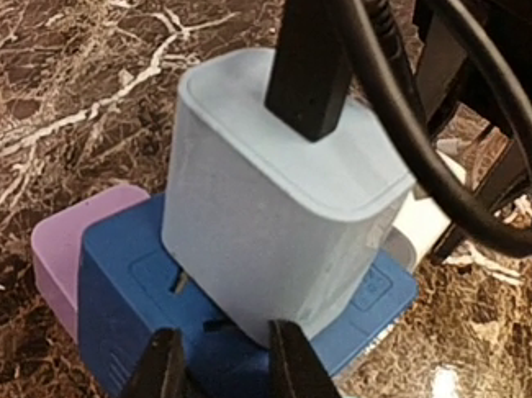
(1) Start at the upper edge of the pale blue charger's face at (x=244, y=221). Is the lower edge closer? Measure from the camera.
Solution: No
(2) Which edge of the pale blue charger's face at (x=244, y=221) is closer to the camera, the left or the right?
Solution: The right edge
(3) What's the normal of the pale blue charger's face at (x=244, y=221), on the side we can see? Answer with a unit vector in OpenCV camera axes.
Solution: (-0.64, 0.41, -0.66)
